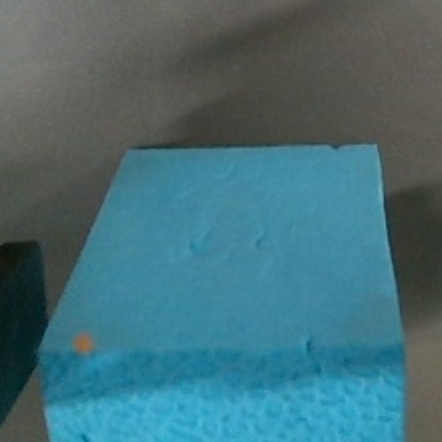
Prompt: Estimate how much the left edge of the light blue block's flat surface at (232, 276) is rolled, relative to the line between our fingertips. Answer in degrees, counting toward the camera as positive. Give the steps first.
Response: Normal (right, down, forward): [-0.05, -0.81, -0.58]
Line between the fingertips: [0.99, 0.01, -0.12]
Result: 1

